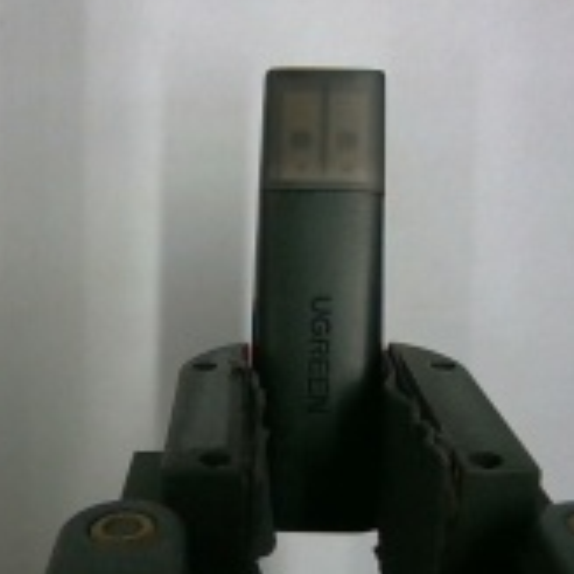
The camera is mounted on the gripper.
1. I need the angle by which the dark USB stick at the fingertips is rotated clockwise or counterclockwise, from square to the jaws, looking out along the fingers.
Counterclockwise by 1 deg
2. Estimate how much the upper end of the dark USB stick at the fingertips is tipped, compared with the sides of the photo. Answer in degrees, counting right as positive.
0
